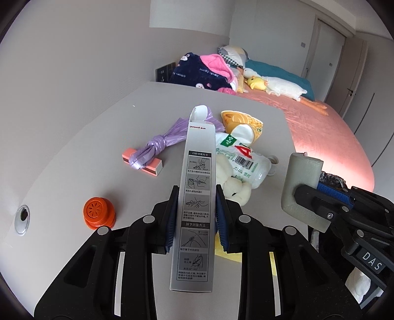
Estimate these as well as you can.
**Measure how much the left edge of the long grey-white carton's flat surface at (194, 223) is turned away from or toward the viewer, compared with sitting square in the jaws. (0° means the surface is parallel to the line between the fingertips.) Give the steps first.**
Normal (right, down, forward): (0.08, -0.54, -0.84)
Line between the fingertips: (1.00, 0.01, 0.01)
Result: toward by 4 degrees

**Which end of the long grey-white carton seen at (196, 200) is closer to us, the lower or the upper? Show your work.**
Ends: upper (202, 105); lower (190, 292)
Axis, lower to upper (right, down, forward): (0.06, -0.83, 0.55)
Result: lower

